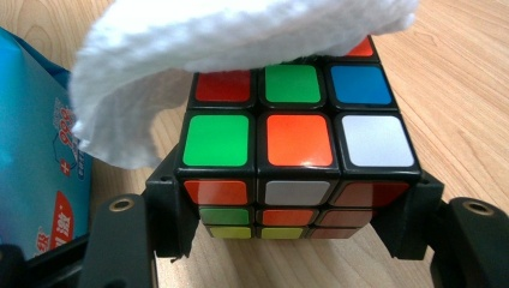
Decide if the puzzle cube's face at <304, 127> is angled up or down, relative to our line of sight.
up
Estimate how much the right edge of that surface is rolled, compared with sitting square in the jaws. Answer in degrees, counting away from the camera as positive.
-1
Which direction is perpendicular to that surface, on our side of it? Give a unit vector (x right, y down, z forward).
[-0.01, -0.50, -0.86]
